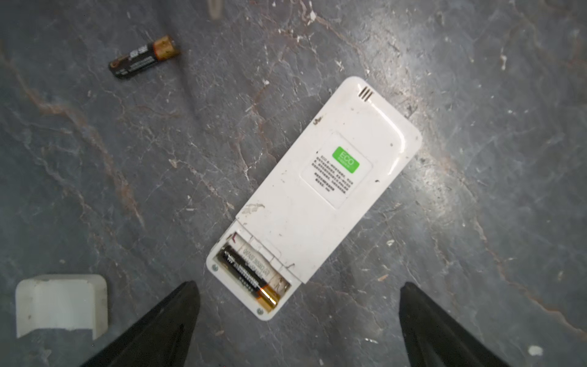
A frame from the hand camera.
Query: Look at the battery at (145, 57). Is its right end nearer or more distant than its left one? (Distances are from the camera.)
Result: nearer
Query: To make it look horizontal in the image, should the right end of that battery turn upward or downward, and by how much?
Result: turn it 27° down
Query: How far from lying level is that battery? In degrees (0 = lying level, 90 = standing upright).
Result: 0°
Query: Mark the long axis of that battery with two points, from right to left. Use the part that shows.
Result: (174, 42) and (113, 74)
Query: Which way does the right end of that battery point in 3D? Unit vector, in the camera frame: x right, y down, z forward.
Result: x=0.92, y=-0.38, z=-0.09
